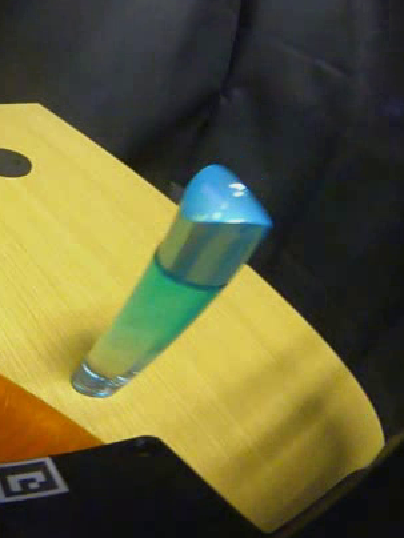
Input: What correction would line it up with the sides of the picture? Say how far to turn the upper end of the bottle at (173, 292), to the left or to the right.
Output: turn it 37 deg left
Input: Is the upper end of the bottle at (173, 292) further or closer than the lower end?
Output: closer
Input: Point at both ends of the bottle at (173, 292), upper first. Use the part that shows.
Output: (243, 178) and (83, 394)
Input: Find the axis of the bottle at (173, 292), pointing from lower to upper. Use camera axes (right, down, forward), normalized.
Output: [0.45, -0.69, -0.56]
